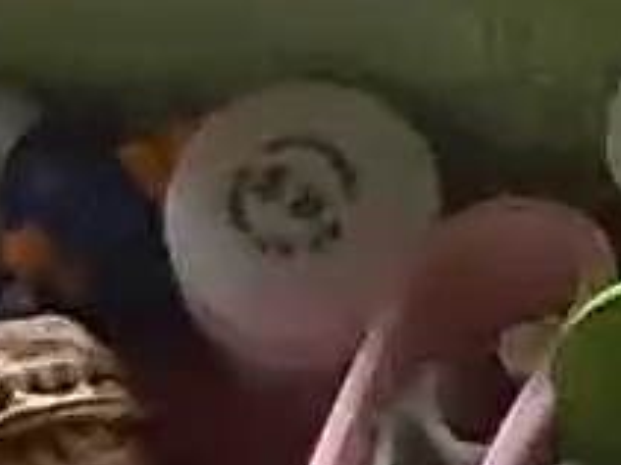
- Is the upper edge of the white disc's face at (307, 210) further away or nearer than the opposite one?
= Further away
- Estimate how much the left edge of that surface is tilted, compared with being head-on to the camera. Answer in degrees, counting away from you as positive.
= 10
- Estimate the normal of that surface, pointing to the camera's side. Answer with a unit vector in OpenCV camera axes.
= [-0.15, -0.43, -0.89]
